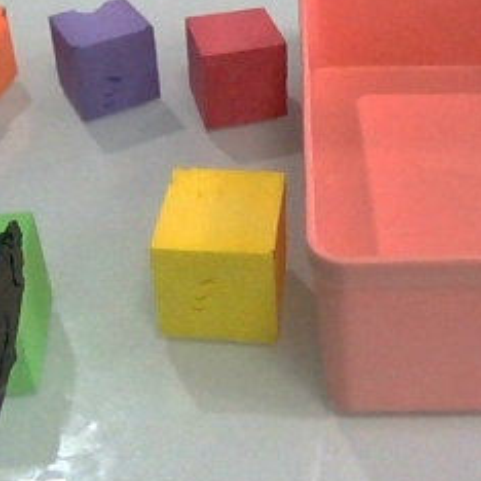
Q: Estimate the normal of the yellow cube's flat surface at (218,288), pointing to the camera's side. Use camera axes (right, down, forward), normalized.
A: [-0.09, 0.69, -0.71]
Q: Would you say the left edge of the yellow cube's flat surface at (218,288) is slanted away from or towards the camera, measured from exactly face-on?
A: Away.
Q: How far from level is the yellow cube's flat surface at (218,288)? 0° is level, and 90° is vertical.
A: 89°.
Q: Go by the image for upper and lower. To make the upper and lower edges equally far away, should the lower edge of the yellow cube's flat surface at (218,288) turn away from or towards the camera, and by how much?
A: Turn it 48° towards the camera.
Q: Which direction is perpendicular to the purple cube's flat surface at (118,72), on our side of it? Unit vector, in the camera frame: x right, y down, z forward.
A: [0.46, 0.62, -0.63]
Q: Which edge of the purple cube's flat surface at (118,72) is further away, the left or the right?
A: Right.
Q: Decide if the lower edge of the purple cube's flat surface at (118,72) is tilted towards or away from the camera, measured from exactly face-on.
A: Away.
